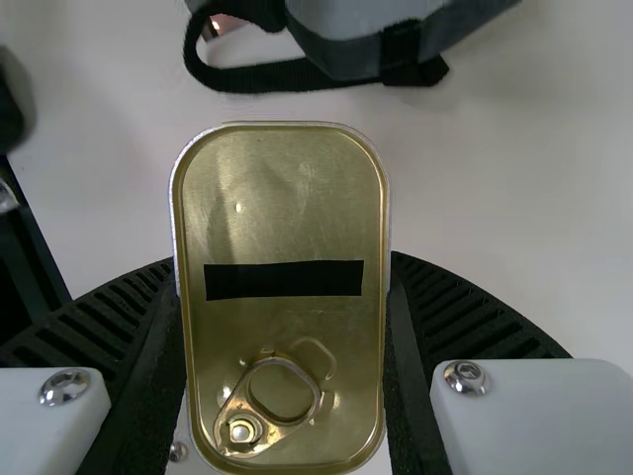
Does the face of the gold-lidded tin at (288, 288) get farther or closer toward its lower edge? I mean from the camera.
Farther
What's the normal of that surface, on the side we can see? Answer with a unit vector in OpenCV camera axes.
(0.03, 0.10, -0.99)
